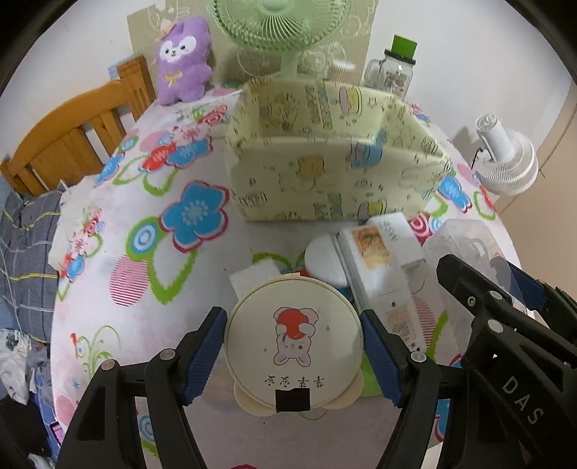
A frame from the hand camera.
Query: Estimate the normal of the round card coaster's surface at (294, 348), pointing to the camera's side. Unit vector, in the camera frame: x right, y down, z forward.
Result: [-0.05, -0.44, -0.89]
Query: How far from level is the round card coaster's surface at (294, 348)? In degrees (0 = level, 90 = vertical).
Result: 7°.
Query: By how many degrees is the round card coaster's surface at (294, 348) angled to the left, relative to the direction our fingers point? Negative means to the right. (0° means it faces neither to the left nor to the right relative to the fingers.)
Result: 4
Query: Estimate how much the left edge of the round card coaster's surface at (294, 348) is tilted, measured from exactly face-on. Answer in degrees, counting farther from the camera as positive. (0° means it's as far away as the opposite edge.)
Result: 1
